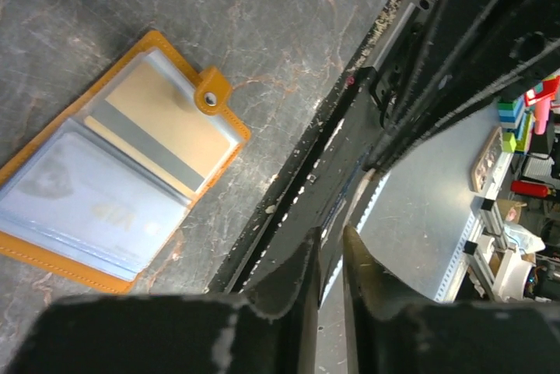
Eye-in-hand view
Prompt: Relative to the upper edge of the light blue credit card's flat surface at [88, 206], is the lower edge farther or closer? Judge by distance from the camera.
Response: farther

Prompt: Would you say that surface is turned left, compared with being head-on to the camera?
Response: no

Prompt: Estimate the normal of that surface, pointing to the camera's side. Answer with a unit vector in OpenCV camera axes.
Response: [0.60, 0.22, -0.77]

